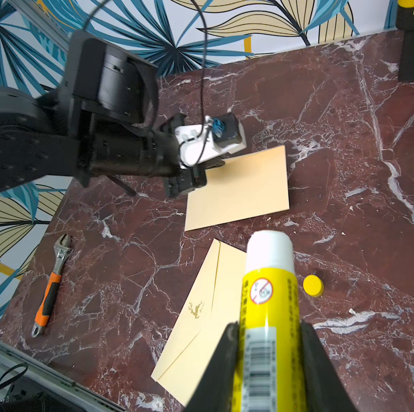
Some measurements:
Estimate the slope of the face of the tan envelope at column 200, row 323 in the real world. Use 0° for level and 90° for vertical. 0°.
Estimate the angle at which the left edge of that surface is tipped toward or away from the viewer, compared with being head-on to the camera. Away from the viewer by 34°.
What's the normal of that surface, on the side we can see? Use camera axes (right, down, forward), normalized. [-0.53, -0.38, -0.75]
